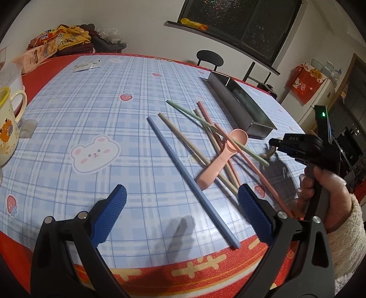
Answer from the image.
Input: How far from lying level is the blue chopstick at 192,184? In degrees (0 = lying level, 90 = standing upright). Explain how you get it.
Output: Ends: lower 238,248; upper 148,117
Axis, upper to lower (right, down, forward): (0.53, 0.73, -0.43)
Up: (0.30, -0.63, -0.72)
Result: 0°
